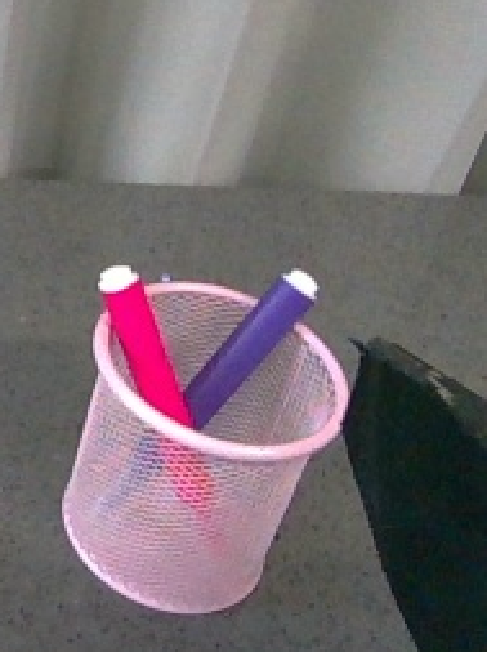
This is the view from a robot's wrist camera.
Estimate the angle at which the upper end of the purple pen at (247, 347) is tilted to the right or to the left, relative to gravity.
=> 17 deg to the right
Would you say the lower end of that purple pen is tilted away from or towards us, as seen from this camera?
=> away from us
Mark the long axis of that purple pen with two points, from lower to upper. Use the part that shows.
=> (186, 417) and (309, 275)
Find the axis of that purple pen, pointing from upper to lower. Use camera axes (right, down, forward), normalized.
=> x=-0.51, y=0.63, z=0.58
